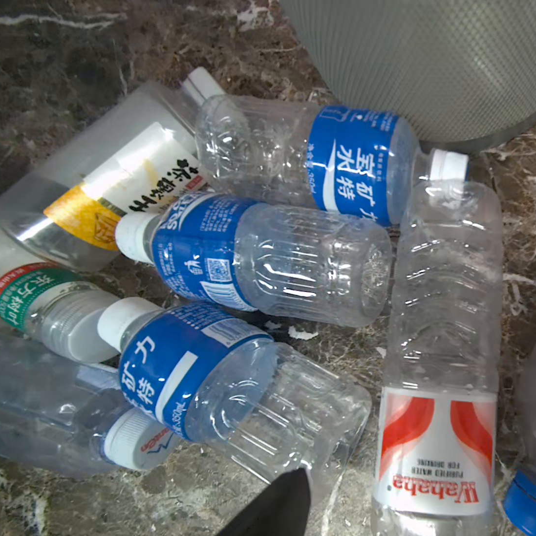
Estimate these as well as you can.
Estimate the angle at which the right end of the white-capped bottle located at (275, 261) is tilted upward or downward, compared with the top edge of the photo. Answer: Downward by 11°
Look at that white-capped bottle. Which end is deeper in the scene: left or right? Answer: The left end
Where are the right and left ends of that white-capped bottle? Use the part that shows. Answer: (389, 283) and (116, 231)
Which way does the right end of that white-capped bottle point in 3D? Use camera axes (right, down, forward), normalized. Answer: (0.84, 0.15, -0.52)
